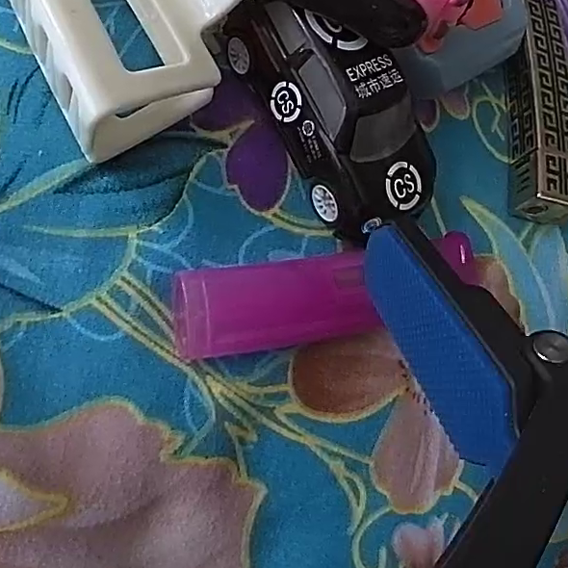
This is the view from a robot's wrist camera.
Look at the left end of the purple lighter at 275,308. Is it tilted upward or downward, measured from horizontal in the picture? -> Down.
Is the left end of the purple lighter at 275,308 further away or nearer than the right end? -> Nearer.
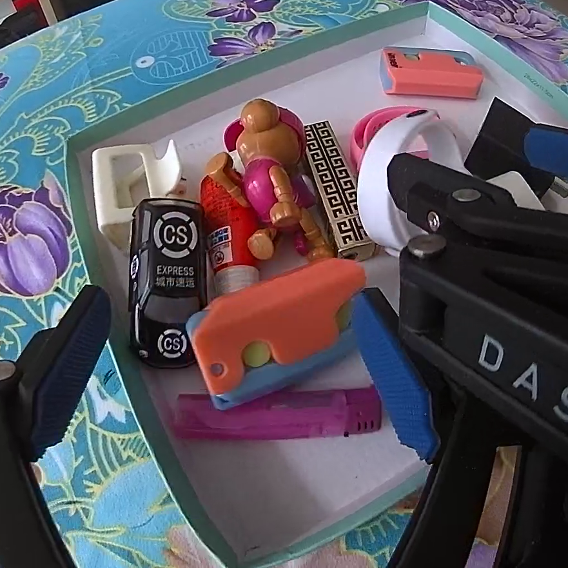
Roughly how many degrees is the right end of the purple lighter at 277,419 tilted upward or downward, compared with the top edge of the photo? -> 5 degrees up.
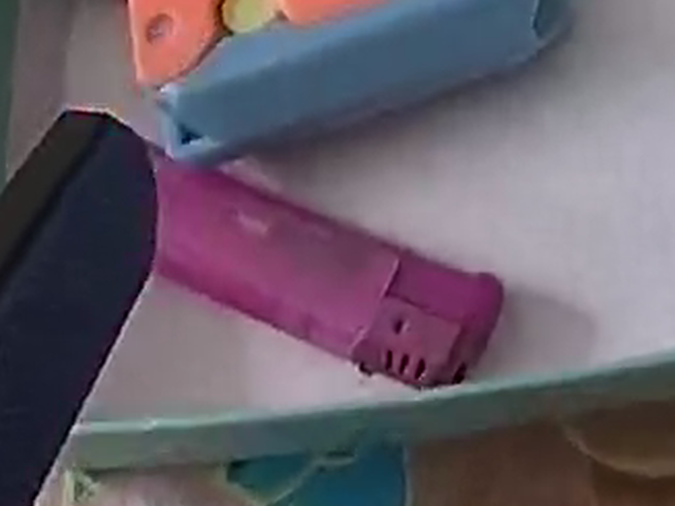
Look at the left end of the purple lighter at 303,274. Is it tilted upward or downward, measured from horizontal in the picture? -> Up.
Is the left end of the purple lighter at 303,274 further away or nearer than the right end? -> Further away.
